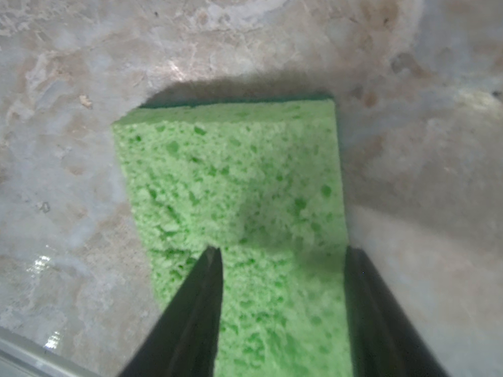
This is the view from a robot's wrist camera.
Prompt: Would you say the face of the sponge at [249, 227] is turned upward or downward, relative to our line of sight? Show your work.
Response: Normal (right, down, forward): x=-0.29, y=0.54, z=-0.79
Result: down

